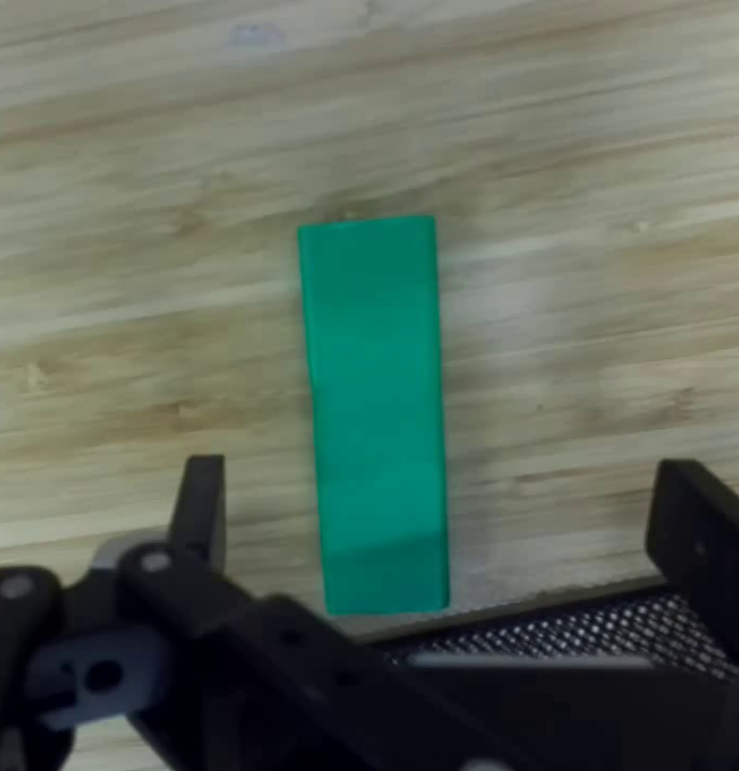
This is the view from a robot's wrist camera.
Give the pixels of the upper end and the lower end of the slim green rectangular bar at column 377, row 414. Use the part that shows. column 362, row 220 and column 393, row 612
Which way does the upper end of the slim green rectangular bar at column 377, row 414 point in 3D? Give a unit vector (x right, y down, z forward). x=-0.08, y=-0.97, z=-0.21
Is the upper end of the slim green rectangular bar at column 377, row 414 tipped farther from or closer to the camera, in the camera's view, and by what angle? 15° closer
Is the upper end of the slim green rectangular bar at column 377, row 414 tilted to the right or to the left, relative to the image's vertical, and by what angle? 4° left
